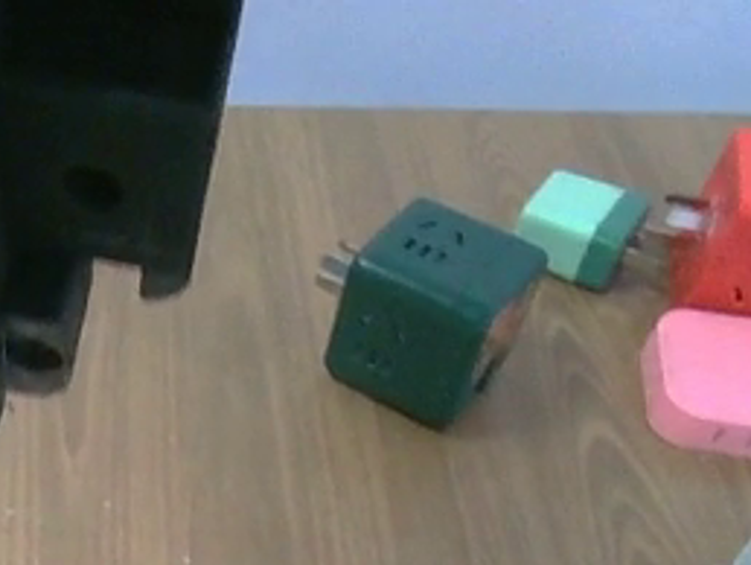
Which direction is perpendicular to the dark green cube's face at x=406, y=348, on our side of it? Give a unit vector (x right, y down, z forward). [-0.43, 0.46, -0.78]
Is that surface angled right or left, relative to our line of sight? left
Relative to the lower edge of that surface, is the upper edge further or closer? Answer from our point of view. closer
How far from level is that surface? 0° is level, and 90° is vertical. 90 degrees
